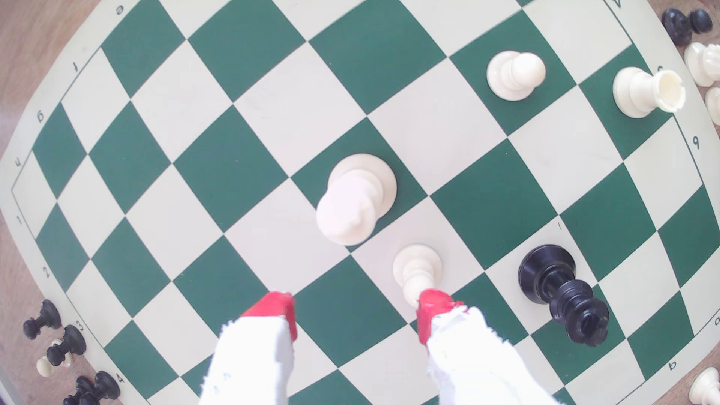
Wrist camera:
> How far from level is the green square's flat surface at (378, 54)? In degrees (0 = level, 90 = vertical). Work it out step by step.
Normal (right, down, forward): x=-0.09, y=0.19, z=-0.98
Up: x=-0.10, y=0.18, z=-0.98
Result: 0 degrees
